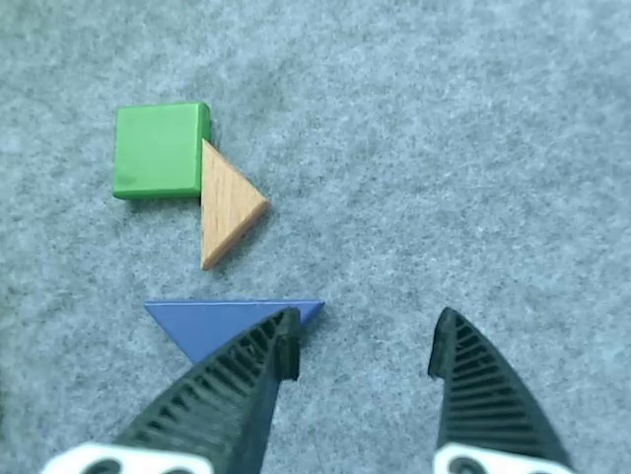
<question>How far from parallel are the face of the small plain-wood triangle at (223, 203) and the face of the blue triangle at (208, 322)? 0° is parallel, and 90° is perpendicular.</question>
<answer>1°</answer>
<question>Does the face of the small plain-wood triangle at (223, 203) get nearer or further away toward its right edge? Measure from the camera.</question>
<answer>nearer</answer>
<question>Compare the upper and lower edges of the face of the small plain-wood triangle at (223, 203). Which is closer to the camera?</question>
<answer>lower</answer>
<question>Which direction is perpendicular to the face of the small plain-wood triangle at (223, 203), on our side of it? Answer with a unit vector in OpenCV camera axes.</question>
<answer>(-0.17, -0.11, -0.98)</answer>
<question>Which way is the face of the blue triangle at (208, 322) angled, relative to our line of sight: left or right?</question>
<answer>left</answer>
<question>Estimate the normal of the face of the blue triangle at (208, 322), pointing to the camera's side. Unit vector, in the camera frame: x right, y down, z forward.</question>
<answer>(-0.18, -0.09, -0.98)</answer>
